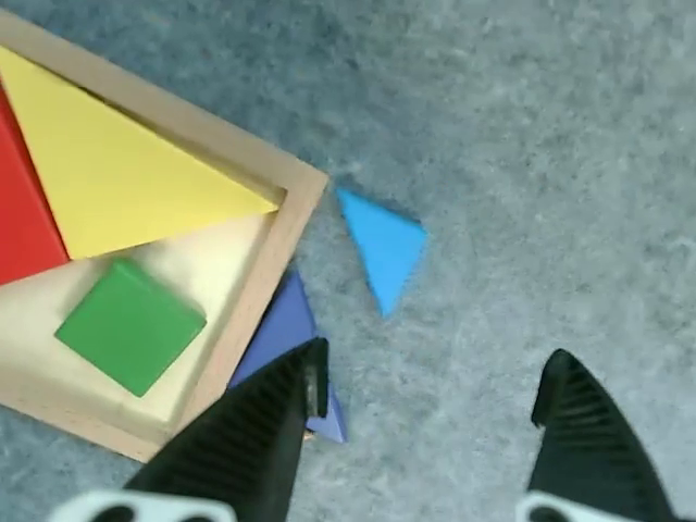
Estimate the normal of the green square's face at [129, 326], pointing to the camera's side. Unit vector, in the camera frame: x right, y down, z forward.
x=0.04, y=0.18, z=-0.98
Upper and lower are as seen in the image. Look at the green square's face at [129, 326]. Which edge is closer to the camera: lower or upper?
upper
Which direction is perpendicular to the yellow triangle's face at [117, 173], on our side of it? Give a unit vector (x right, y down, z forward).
x=0.03, y=0.16, z=-0.99
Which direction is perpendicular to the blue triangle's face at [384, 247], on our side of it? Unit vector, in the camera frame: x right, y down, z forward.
x=0.01, y=0.22, z=-0.98
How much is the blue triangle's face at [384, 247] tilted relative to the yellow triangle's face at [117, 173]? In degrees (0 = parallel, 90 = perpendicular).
3 degrees
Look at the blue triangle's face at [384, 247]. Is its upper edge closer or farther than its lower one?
closer
